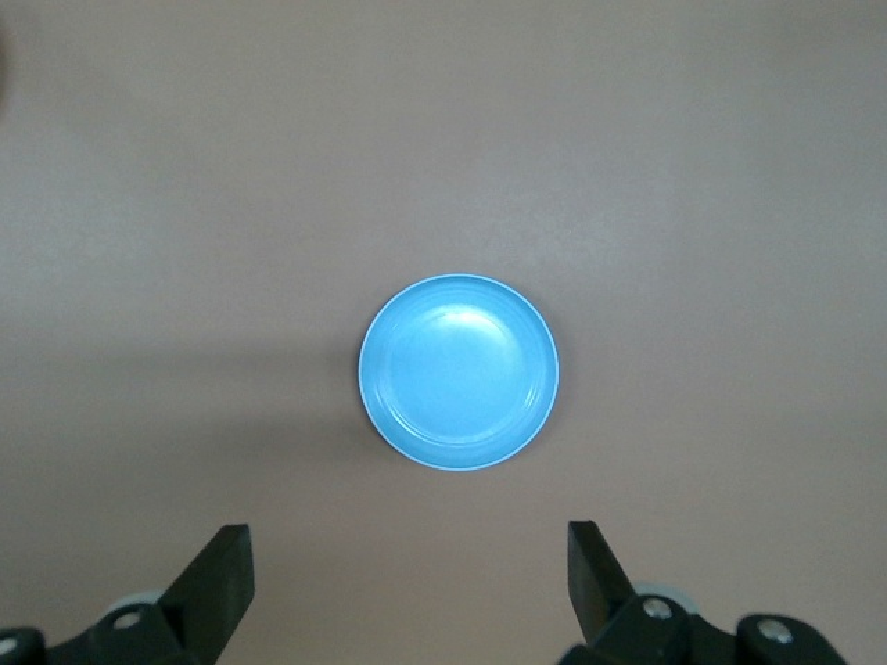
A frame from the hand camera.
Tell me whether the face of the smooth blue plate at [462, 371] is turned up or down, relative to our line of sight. down
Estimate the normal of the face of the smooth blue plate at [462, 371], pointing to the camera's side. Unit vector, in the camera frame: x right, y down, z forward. x=-0.02, y=0.08, z=-1.00
